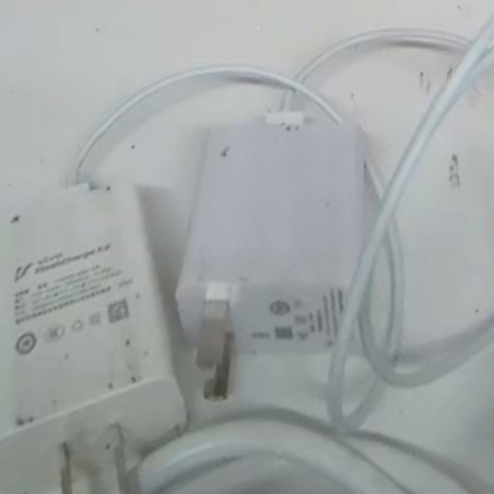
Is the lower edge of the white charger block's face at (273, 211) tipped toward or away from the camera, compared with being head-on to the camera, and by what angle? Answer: 37° toward the camera
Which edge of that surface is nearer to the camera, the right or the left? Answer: The right edge
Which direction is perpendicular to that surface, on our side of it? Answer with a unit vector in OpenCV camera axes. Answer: x=-0.14, y=-0.56, z=-0.81
